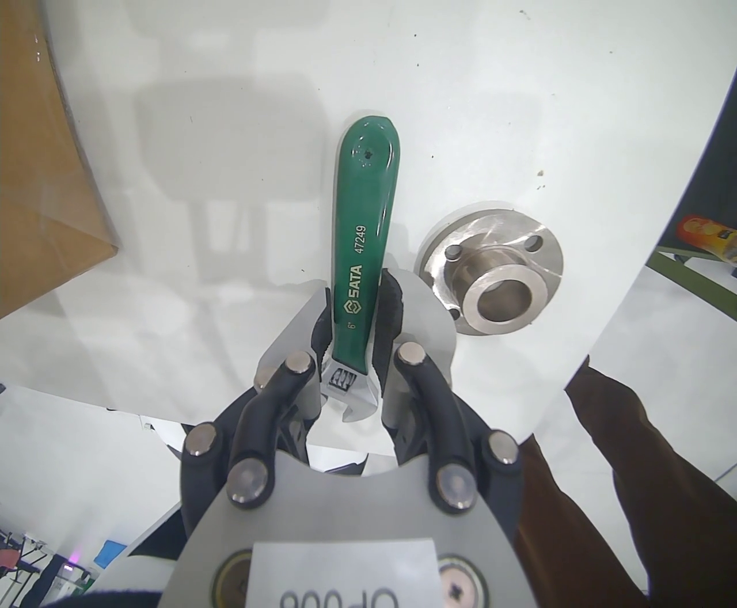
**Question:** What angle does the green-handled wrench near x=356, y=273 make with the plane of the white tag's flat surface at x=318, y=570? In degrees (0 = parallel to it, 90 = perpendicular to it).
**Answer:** 83°.

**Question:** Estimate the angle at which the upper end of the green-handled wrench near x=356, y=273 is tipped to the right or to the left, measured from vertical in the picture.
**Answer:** To the right by 5°.

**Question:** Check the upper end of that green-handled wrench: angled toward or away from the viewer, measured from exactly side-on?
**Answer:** Toward the viewer.

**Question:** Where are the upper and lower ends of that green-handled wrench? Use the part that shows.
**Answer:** x=369, y=115 and x=342, y=421

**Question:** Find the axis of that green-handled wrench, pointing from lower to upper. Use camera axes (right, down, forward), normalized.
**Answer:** (0.10, -0.87, -0.49)

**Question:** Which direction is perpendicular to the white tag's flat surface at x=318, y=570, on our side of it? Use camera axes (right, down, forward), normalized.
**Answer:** (0.06, -0.81, -0.58)

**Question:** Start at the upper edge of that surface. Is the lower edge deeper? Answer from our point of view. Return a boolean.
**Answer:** False

